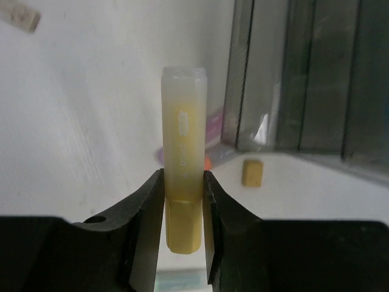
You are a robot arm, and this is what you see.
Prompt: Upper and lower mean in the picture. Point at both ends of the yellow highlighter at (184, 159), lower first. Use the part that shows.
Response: (183, 254) and (185, 67)

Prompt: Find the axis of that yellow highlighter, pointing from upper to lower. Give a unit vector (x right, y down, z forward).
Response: x=-0.02, y=0.98, z=0.17

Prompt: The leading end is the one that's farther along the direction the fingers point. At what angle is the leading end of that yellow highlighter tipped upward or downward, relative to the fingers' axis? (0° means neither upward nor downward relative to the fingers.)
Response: Up by 50 deg

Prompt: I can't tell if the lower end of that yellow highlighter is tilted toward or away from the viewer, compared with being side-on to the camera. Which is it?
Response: Away

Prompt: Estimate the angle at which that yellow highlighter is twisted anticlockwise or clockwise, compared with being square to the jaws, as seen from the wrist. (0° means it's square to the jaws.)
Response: Clockwise by 1 deg

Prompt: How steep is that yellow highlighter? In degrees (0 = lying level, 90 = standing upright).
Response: 3 deg

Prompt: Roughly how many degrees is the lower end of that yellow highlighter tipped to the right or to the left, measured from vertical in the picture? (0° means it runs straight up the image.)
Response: Left by 1 deg

